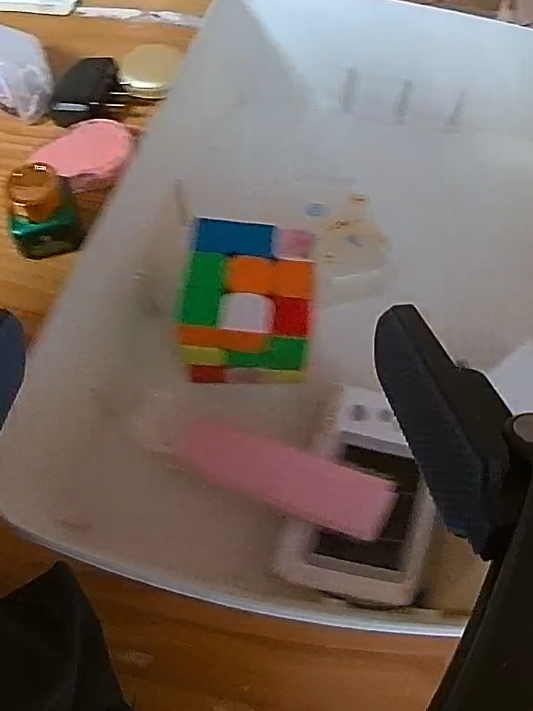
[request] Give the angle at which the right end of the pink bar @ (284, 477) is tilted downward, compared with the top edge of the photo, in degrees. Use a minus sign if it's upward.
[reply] 22
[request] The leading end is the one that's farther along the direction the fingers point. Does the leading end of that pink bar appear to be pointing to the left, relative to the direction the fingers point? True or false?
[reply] True
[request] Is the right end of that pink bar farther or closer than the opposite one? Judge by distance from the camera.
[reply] Closer
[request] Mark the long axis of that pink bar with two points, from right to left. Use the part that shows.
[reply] (389, 516) and (182, 431)
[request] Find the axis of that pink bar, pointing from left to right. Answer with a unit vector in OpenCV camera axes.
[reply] x=0.86, y=0.31, z=-0.40
